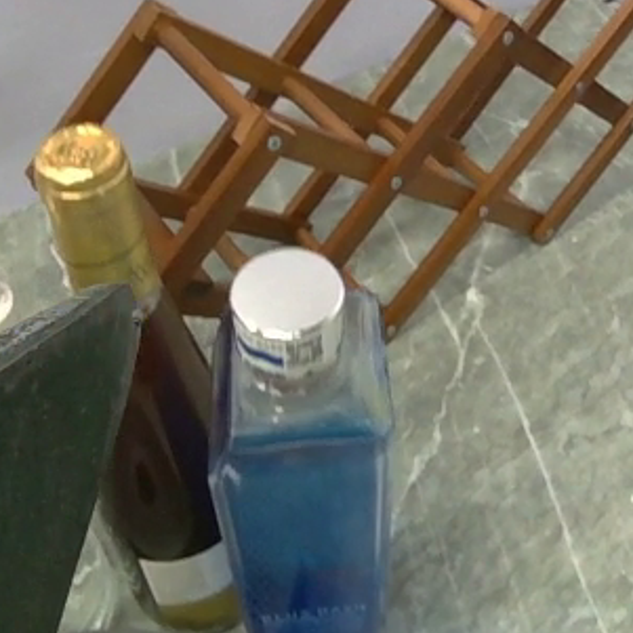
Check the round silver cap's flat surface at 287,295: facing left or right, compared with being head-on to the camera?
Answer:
Left
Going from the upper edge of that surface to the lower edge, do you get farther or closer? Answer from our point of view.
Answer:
Closer
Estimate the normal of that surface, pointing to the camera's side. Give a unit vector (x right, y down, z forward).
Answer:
(-0.09, -0.61, -0.79)
